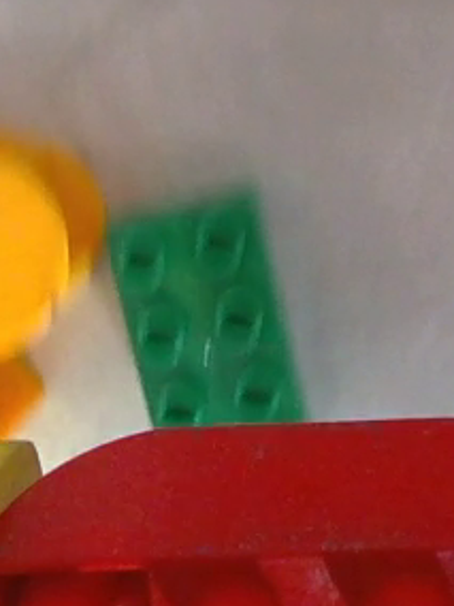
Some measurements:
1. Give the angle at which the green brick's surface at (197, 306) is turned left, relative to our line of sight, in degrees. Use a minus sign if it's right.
4
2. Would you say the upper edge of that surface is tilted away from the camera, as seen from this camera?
No.
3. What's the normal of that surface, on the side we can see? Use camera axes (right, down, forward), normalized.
(-0.04, 0.25, -0.97)
